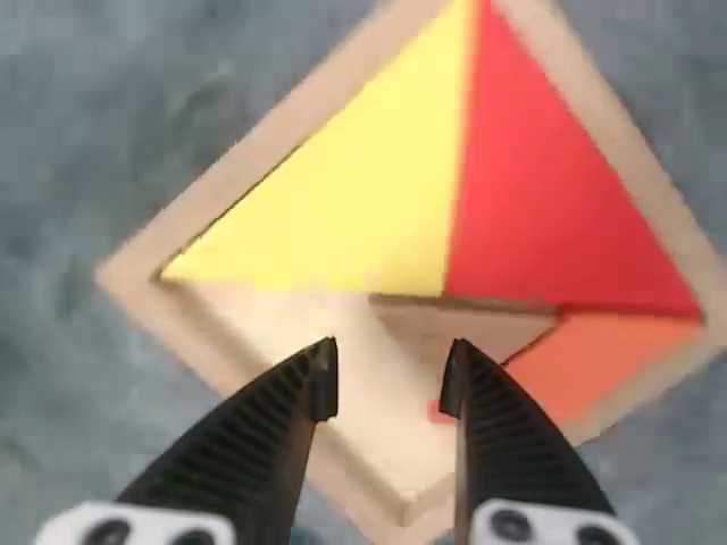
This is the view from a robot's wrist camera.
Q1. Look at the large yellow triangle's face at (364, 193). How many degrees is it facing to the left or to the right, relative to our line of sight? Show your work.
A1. Normal (right, down, forward): x=0.03, y=0.28, z=-0.96
Result: 2° right

